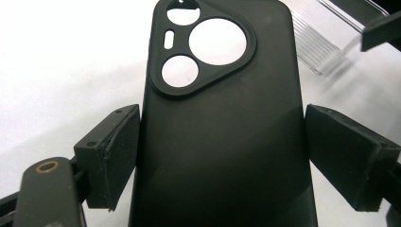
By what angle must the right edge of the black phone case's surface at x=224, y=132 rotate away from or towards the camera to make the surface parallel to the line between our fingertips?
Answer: Turn it 1 deg towards the camera.
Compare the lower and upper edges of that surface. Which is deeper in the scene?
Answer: The upper edge.
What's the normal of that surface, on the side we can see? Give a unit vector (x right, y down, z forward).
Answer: [0.01, -0.27, -0.96]
